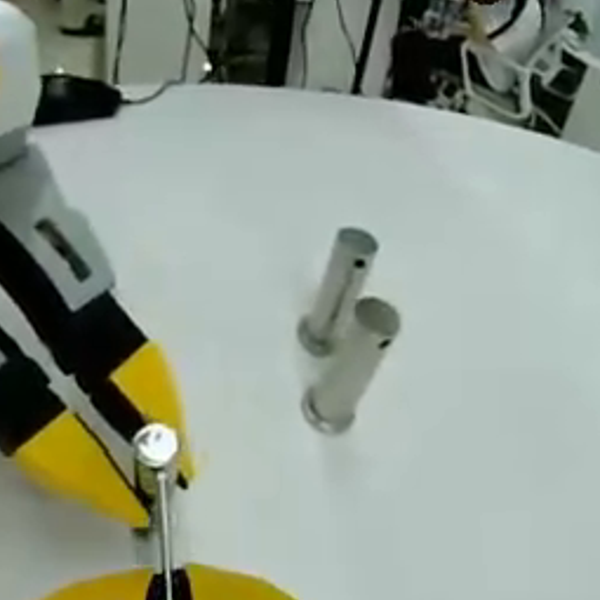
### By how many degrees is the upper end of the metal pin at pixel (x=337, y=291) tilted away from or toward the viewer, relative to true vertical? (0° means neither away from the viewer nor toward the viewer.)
1 degree away from the viewer

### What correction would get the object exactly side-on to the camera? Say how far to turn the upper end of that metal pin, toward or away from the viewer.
turn it 40 degrees away from the viewer

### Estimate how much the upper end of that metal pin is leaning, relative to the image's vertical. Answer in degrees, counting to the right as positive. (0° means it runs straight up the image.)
24

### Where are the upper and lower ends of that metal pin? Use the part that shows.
(x=363, y=230) and (x=310, y=352)

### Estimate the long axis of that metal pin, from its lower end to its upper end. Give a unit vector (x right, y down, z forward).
[0.27, -0.70, -0.66]

